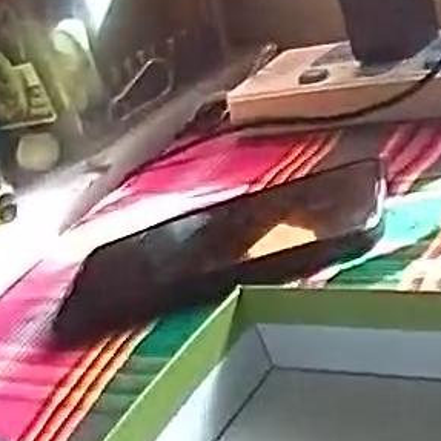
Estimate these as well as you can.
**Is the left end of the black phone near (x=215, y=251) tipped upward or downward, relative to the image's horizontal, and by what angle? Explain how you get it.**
Ends: left (x=46, y=311); right (x=389, y=199)
Result: Down by 18 deg

